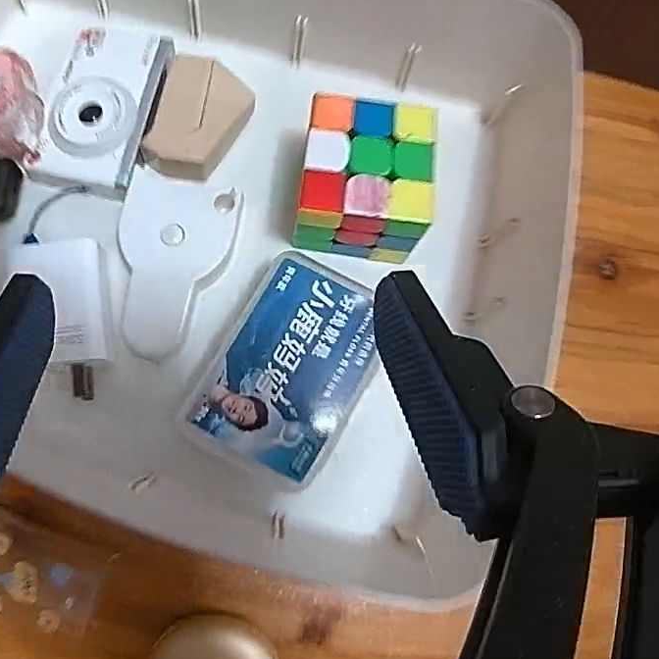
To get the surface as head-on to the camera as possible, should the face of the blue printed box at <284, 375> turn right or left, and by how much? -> Turn it left by 2 deg.
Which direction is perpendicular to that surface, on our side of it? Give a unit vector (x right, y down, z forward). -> [0.10, -0.20, -0.97]
